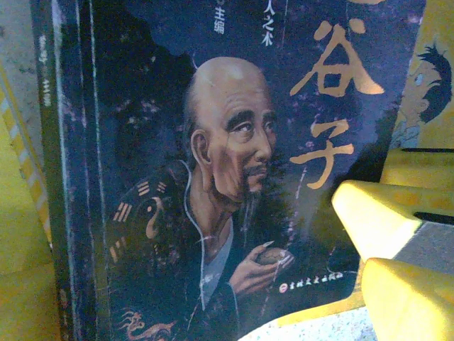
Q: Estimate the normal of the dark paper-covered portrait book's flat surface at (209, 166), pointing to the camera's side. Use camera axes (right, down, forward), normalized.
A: x=0.48, y=0.19, z=-0.86
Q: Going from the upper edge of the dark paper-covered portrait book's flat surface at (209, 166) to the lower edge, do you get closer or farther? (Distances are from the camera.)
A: farther
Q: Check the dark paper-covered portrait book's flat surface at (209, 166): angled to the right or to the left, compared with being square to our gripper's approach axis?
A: to the right
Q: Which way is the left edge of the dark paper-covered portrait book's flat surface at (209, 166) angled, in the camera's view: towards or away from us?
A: towards us
